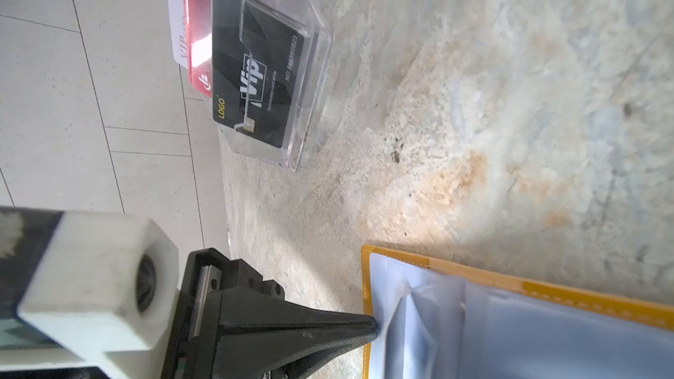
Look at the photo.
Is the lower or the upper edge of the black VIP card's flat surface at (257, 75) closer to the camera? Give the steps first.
Normal (right, down, forward): x=-0.11, y=0.66, z=-0.75
Result: Upper.
